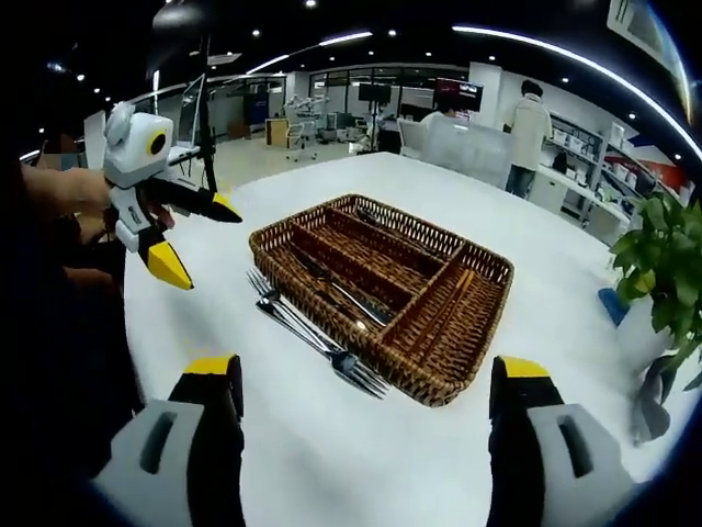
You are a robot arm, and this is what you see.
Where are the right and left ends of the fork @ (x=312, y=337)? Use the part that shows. (x=386, y=393) and (x=245, y=274)
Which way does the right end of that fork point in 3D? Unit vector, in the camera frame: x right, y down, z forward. [0.75, 0.41, -0.52]
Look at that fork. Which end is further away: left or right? The left end
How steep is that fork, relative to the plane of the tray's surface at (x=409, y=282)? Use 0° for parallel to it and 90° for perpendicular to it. 2°
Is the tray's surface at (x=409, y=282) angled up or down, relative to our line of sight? Up
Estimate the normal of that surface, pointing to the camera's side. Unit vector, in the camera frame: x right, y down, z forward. [0.02, -0.77, -0.64]
